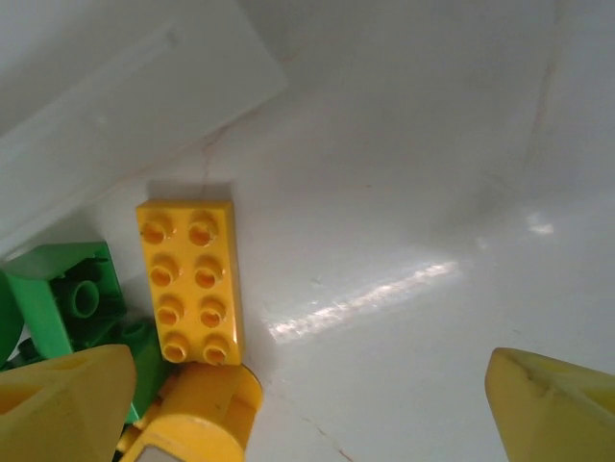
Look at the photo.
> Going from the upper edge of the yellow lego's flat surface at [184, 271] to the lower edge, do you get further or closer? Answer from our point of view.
Further
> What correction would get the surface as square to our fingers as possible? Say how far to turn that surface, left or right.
Turn it right by 5°
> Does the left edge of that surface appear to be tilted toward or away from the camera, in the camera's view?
Away
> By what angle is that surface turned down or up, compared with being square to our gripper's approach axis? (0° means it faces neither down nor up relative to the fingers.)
Up by 8°
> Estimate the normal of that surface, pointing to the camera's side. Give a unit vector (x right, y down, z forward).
(-0.09, 0.31, -0.95)
